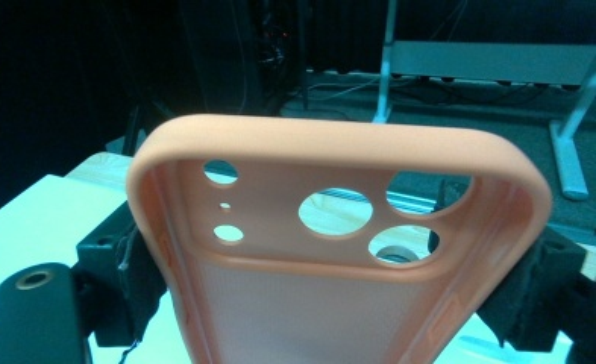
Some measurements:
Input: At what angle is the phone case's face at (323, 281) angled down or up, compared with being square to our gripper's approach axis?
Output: 17° down
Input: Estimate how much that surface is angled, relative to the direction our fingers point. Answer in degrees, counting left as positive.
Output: 6
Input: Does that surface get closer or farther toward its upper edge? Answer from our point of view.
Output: Closer
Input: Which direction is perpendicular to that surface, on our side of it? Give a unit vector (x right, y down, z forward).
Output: (-0.03, 0.57, -0.82)
